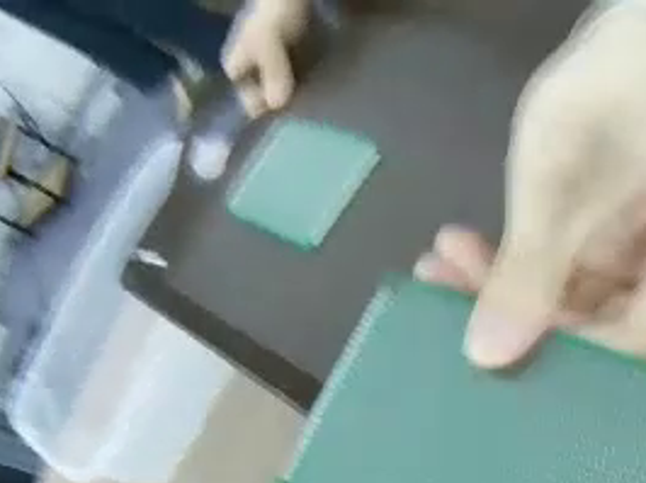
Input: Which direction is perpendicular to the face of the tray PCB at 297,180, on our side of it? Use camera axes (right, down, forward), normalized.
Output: (-0.60, -0.46, -0.66)
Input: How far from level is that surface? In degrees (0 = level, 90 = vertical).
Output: 2 degrees.
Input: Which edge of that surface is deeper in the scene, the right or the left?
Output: The left edge.
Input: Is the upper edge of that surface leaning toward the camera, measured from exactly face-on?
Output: No.
